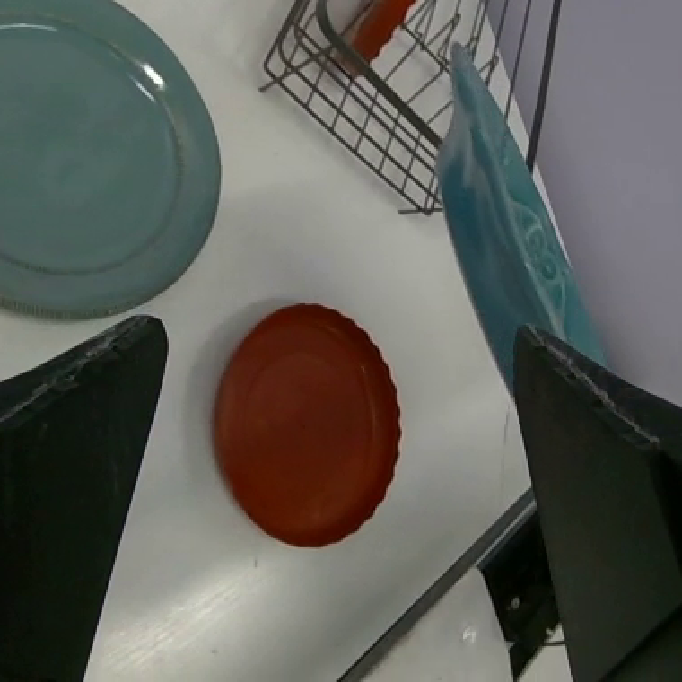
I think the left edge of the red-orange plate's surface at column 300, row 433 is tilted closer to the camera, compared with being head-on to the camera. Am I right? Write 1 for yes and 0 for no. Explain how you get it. Normal (right, down, forward): x=0.67, y=-0.14, z=-0.73
Result: 1
